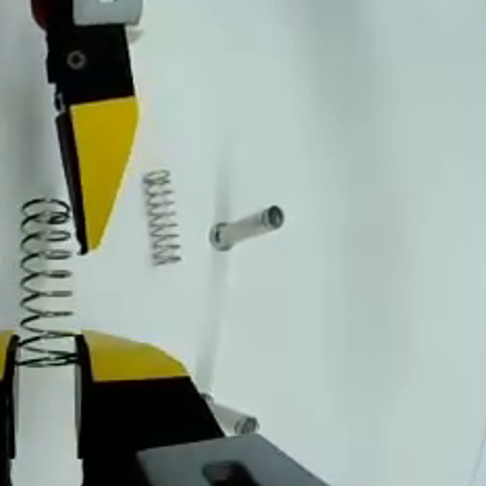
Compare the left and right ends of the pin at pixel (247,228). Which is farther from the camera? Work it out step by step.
Ends: right (283,214); left (210,241)
Axis, left to right (right, down, forward): x=0.49, y=-0.13, z=-0.86
Result: the left end
